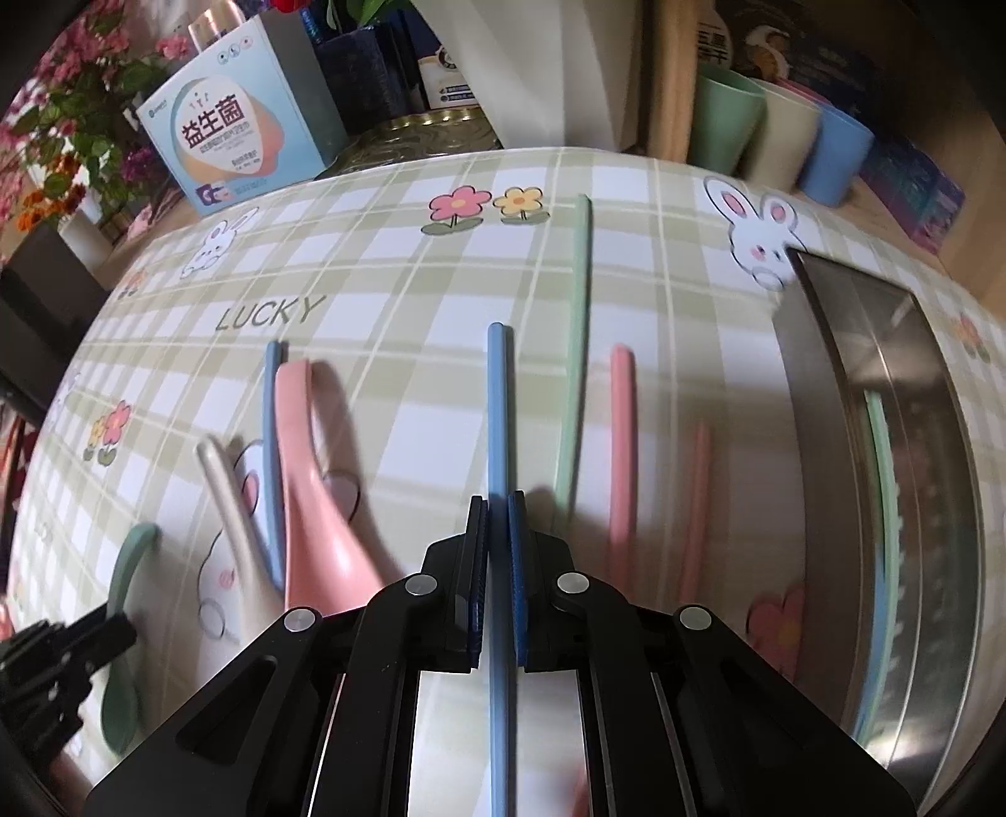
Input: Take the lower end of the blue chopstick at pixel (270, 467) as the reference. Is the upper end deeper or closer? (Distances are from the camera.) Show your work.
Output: Ends: upper (273, 340); lower (283, 593)
Axis, lower to upper (right, down, forward): (-0.31, -0.81, 0.49)
Result: deeper
